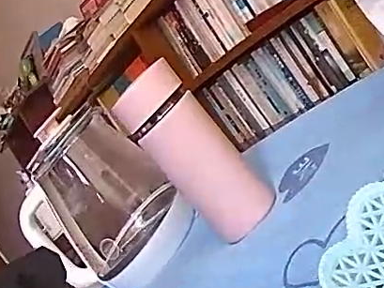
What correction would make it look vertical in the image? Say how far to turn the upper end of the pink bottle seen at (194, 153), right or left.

turn it 39° right

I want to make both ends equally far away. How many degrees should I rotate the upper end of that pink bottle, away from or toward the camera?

turn it 8° away from the camera

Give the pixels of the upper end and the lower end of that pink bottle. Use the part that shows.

(137, 77) and (256, 225)

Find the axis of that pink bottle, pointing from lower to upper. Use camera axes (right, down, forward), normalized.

x=-0.66, y=-0.74, z=-0.11

